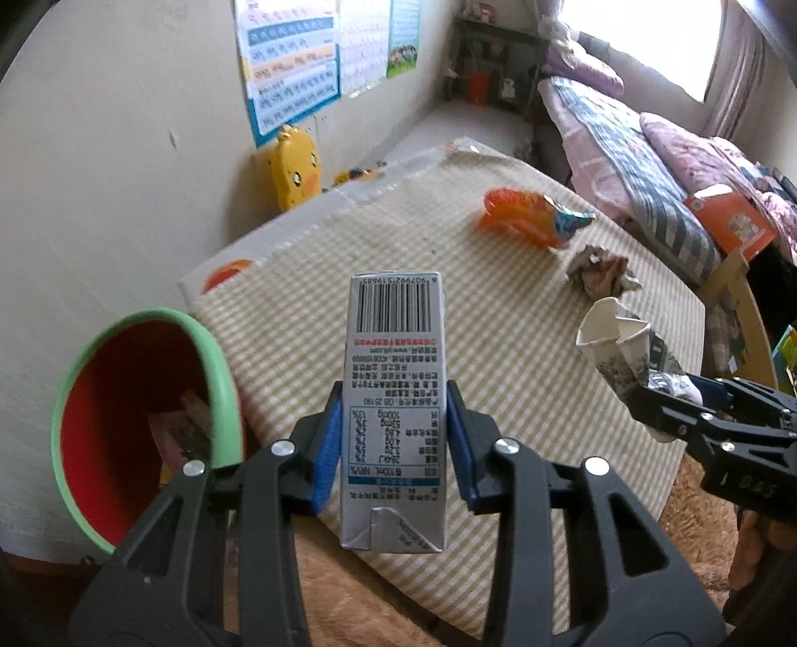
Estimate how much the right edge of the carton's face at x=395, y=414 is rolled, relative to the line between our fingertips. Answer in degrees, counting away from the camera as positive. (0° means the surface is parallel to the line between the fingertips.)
-5
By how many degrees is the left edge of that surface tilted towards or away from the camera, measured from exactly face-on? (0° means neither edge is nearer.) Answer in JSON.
{"direction": "away", "degrees": 4}
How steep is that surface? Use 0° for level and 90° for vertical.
12 deg
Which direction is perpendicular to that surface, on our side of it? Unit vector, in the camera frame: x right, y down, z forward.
(-0.06, -0.37, -0.93)
